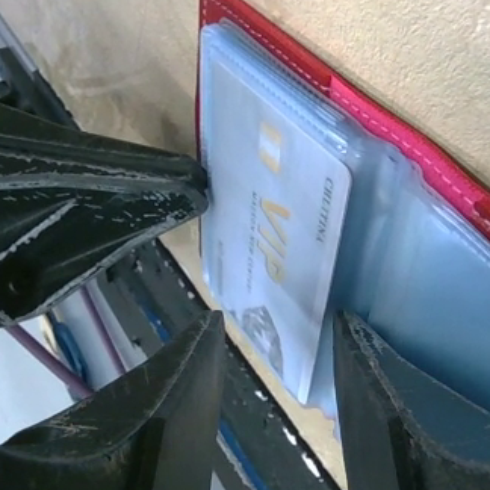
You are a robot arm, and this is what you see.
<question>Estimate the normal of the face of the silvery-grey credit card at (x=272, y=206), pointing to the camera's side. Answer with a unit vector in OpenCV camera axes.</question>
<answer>(-0.85, 0.32, -0.42)</answer>
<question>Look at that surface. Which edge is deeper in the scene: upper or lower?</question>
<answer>lower</answer>
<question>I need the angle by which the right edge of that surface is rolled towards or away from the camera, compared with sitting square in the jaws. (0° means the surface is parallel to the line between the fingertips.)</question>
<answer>towards by 55 deg</answer>
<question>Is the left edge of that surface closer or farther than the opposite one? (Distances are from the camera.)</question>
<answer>farther</answer>
